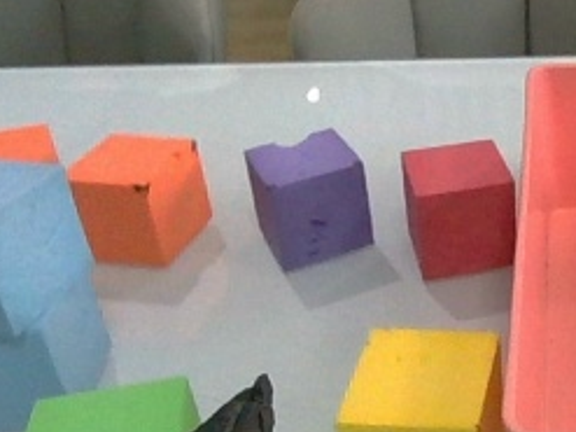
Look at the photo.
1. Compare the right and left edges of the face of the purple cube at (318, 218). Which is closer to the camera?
left
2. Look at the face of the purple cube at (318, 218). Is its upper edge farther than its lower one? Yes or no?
no
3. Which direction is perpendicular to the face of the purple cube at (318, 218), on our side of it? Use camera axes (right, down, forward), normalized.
[0.28, 0.48, -0.83]
